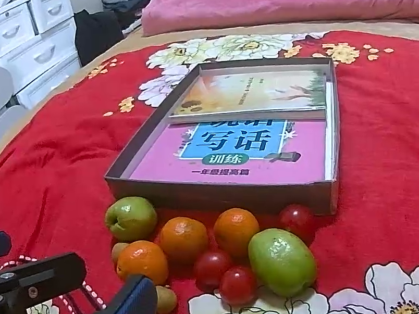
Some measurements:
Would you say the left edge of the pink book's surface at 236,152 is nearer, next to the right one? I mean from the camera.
no
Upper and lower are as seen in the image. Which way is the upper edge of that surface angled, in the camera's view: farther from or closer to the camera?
farther
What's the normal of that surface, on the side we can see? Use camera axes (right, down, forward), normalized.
[-0.22, -0.80, -0.56]
